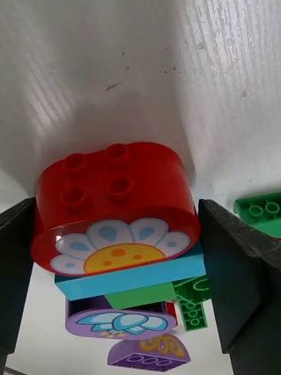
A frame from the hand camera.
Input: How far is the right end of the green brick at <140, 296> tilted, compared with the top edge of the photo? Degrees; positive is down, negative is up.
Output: -12
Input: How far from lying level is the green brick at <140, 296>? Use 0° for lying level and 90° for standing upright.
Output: 2°
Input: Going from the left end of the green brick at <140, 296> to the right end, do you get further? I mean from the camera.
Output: No
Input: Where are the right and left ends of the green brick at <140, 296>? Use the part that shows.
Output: <173, 289> and <107, 303>
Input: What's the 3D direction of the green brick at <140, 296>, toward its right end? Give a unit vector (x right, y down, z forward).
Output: [0.95, -0.26, -0.16]
